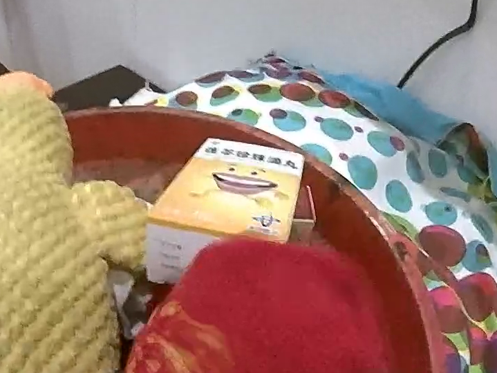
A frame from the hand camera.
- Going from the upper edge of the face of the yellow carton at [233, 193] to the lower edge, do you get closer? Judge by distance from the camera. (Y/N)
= Y
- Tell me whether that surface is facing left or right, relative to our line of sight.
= right
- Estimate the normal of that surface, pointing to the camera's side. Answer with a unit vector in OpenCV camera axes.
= (0.10, -0.88, -0.46)
